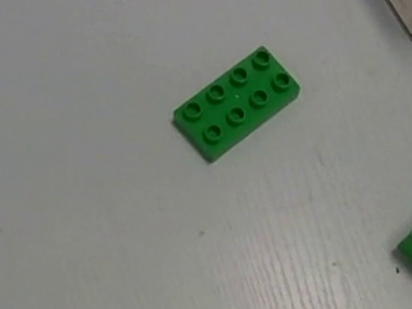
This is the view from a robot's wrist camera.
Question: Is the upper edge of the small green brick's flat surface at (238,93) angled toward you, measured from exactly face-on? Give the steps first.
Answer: Normal (right, down, forward): x=0.01, y=-0.44, z=-0.90
Result: no

